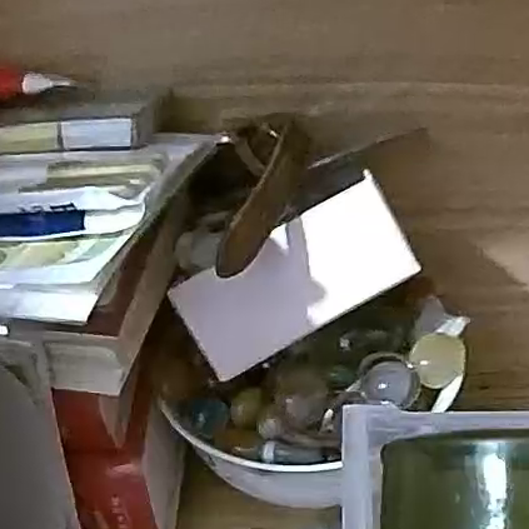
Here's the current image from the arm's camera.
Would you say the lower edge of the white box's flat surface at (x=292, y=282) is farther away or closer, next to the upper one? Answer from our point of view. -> farther away
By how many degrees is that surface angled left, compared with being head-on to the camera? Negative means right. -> 1
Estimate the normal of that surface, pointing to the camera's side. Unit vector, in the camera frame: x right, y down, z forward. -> [-0.06, 0.23, -0.97]
